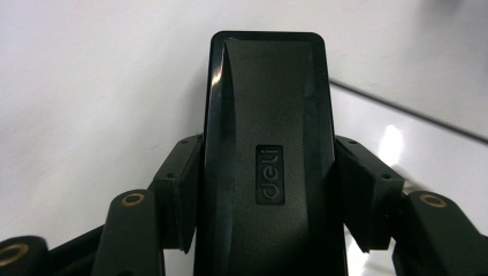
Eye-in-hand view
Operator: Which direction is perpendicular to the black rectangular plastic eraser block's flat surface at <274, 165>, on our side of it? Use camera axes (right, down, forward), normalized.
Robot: x=0.02, y=-0.30, z=-0.95
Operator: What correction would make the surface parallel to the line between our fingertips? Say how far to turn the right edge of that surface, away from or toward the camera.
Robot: turn it toward the camera by 1°
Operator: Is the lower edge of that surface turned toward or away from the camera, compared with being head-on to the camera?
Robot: toward the camera
